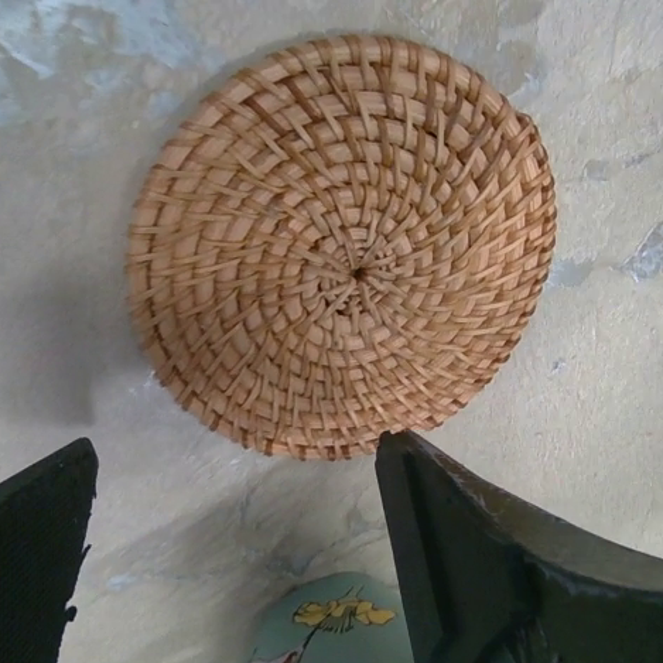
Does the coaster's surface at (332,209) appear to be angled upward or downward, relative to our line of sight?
Downward

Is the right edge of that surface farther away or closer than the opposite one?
Farther away

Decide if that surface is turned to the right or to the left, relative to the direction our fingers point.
To the right

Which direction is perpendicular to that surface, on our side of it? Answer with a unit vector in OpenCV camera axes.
[0.27, 0.42, -0.87]

